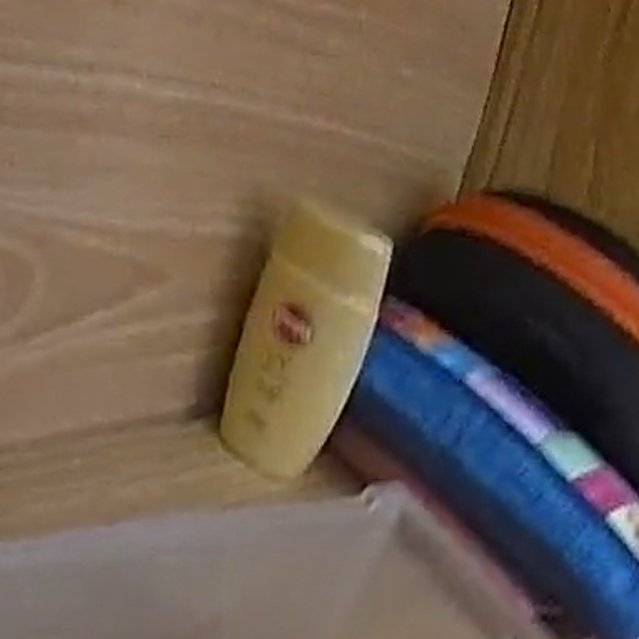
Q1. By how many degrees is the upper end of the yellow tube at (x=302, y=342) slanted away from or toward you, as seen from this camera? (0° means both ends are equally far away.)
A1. toward by 17°

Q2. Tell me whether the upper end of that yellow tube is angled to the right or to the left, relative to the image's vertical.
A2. right

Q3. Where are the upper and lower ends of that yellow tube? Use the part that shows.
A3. (x=338, y=211) and (x=261, y=473)

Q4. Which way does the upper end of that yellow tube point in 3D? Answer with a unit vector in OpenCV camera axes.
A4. [0.32, -0.91, -0.27]

